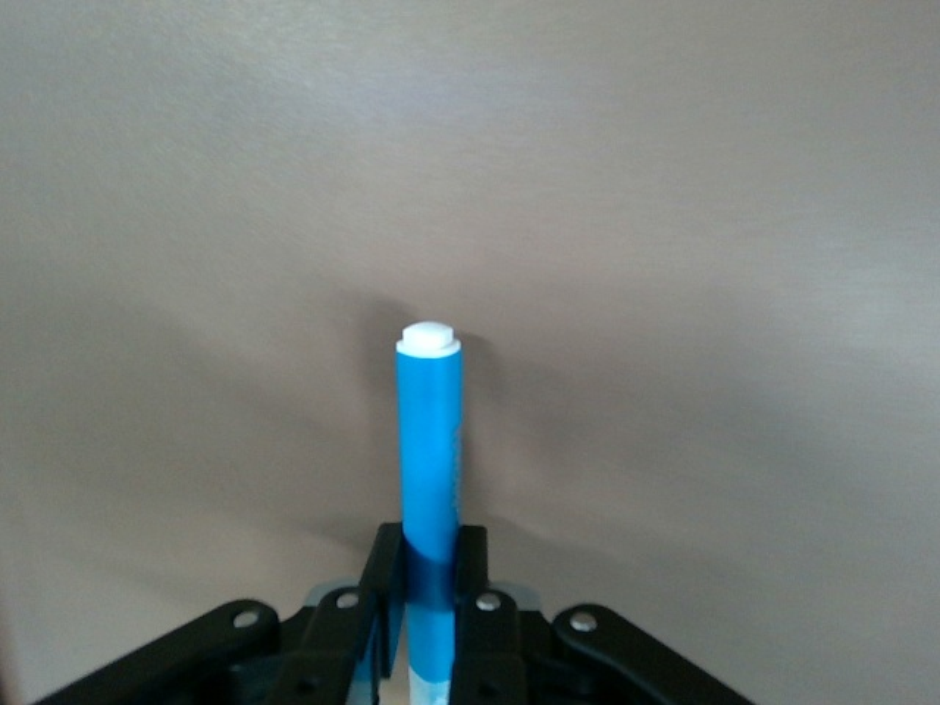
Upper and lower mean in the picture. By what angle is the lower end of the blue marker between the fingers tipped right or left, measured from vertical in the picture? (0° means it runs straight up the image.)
0 deg

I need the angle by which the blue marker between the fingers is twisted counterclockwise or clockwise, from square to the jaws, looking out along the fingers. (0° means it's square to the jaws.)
2 deg clockwise

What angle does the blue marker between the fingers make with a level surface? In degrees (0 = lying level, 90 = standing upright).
3 deg

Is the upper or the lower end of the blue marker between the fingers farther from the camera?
the lower end

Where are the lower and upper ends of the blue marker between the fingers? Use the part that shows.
(432,704) and (431,322)

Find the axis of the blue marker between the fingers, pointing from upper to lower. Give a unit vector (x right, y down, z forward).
x=-0.02, y=0.95, z=0.30

